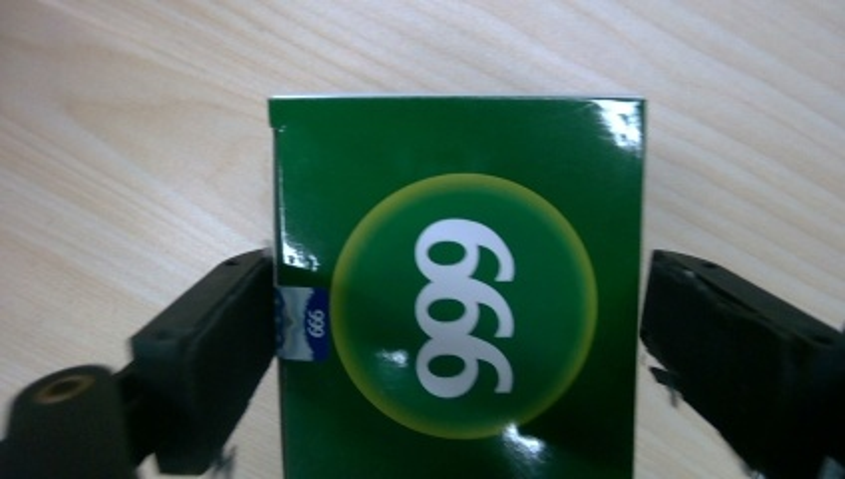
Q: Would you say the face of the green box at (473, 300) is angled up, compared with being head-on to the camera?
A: No
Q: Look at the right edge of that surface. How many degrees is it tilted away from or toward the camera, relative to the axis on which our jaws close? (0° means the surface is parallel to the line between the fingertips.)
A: 1 deg toward the camera
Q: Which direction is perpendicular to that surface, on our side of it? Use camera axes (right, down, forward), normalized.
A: x=-0.02, y=0.08, z=-1.00
